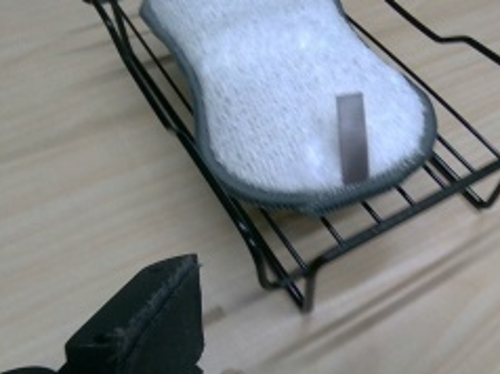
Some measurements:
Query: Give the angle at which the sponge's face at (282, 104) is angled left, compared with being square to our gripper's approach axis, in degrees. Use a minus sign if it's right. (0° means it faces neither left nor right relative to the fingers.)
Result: -5
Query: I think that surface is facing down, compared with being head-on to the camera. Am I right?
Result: No.
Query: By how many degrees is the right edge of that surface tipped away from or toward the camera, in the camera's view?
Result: 1 degree toward.
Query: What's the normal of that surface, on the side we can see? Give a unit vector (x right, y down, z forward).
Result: (-0.07, -0.56, -0.82)
